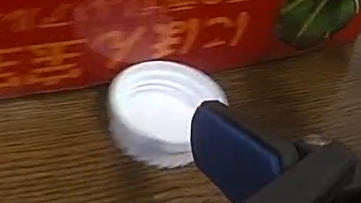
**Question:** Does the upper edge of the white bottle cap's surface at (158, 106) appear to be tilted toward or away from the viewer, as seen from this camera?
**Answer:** Away from the viewer

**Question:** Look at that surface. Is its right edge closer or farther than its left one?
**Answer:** Farther

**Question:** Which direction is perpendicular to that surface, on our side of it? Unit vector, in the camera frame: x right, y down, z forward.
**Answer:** x=0.29, y=-0.62, z=-0.73

